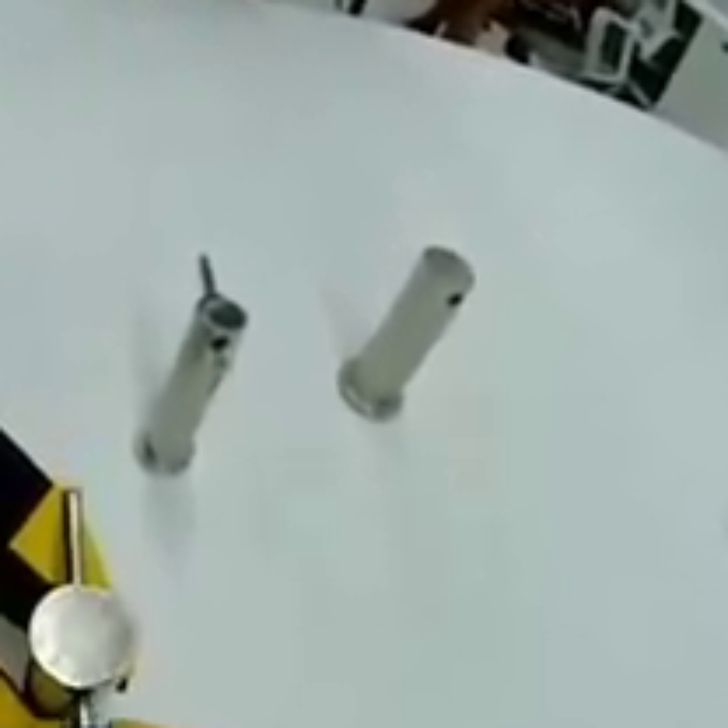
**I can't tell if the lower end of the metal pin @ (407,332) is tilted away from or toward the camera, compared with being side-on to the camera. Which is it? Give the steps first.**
Ends: lower (354,409); upper (458,254)
Axis, upper to lower (right, down, forward): x=-0.43, y=0.63, z=0.65
Result: Away from the camera

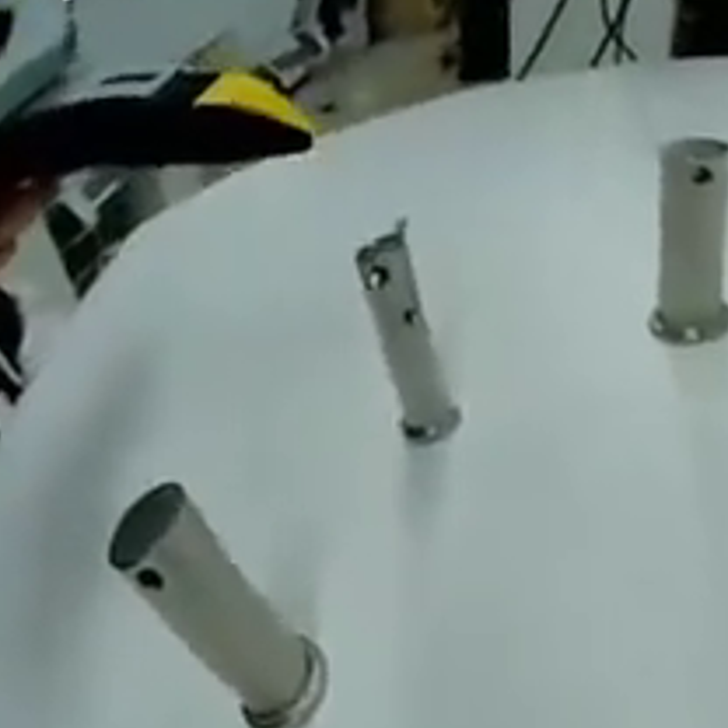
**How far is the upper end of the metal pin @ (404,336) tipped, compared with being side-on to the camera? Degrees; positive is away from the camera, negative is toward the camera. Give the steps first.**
Ends: upper (377,233); lower (437,439)
Axis, lower to upper (right, down, forward): x=-0.34, y=-0.77, z=-0.54
Result: -33

